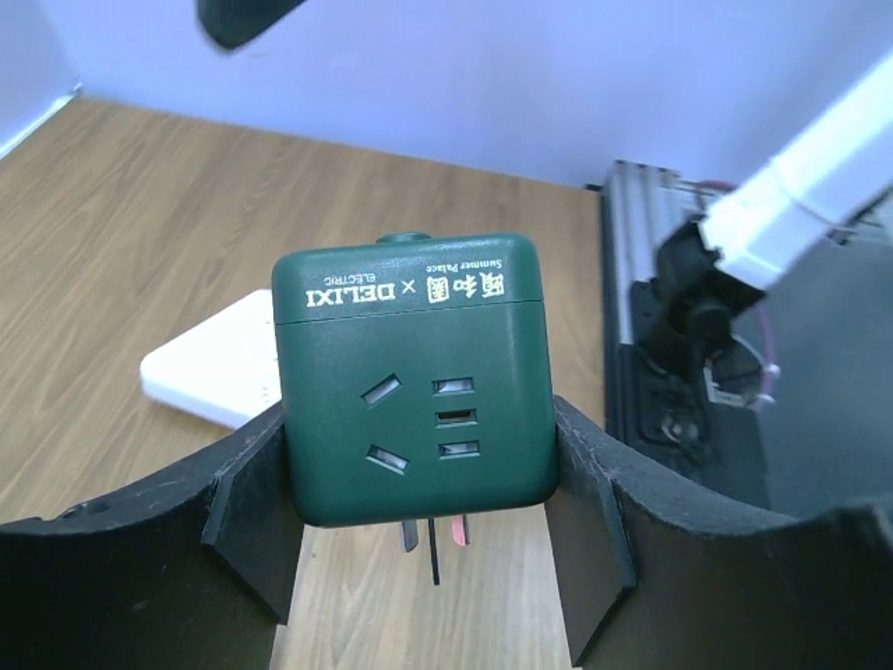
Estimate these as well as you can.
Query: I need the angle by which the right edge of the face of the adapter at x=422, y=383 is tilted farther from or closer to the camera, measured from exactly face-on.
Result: 1° farther from the camera
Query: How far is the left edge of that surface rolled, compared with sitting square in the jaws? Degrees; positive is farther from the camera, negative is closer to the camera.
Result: -5
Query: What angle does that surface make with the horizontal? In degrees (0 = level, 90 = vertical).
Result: 39°
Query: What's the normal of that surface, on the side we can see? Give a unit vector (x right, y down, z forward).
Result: x=0.07, y=0.00, z=-1.00
